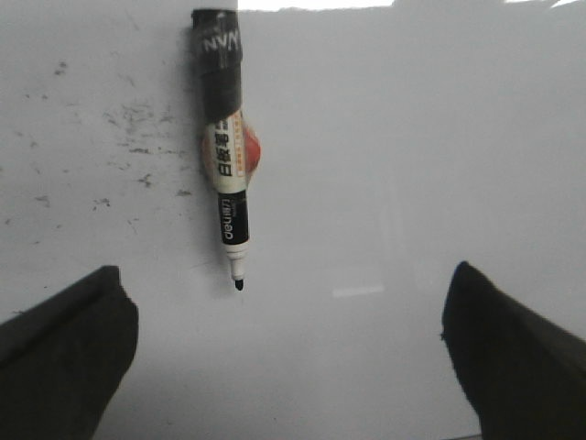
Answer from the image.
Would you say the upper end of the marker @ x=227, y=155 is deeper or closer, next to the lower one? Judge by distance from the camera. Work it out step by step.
Ends: upper x=213, y=9; lower x=240, y=290
Axis, lower to upper (right, down, forward): x=-0.04, y=-0.91, z=-0.40
Result: Closer.
